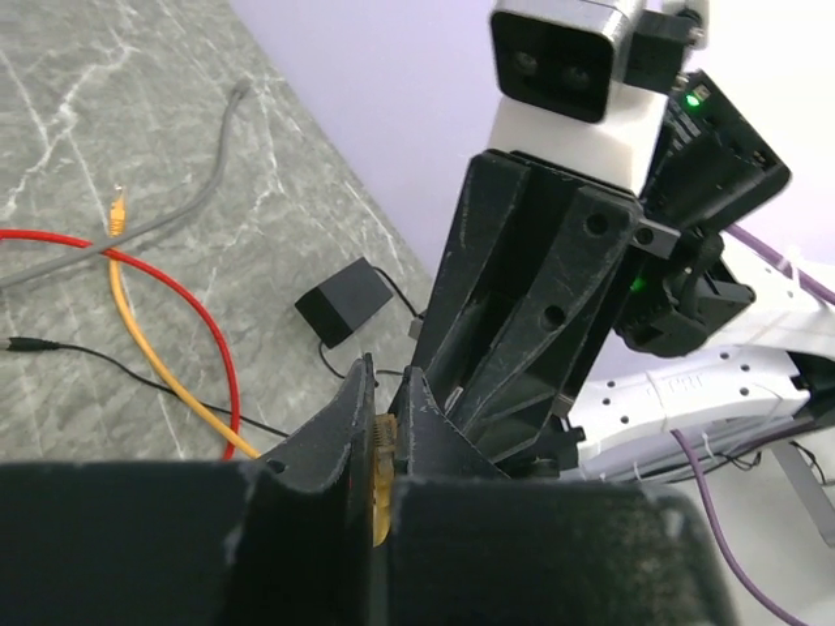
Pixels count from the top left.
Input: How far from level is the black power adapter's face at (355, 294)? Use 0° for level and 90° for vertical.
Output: 0°.
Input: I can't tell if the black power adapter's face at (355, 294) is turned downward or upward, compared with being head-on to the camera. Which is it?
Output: Up.
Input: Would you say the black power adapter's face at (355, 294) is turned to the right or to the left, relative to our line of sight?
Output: Right.
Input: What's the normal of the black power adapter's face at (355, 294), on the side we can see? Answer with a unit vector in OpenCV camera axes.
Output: x=0.72, y=-0.49, z=-0.49
